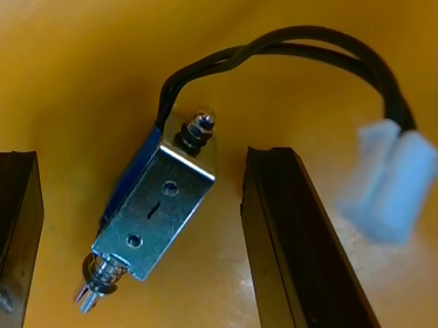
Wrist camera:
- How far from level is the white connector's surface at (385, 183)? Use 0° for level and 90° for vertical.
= 2°
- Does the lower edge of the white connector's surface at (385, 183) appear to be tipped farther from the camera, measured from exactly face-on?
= yes
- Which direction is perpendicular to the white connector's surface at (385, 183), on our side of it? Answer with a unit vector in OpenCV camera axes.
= (0.02, 0.59, -0.80)
